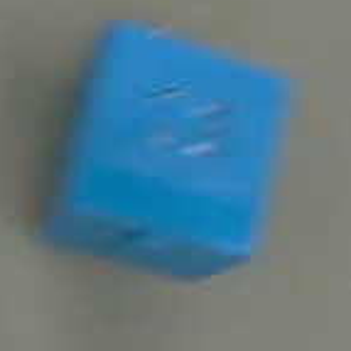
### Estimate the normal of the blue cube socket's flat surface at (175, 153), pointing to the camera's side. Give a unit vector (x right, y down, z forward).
[0.26, -0.23, -0.94]

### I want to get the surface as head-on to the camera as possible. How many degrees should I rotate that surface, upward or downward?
turn it 15 deg down

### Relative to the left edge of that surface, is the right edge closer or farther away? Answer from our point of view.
farther away

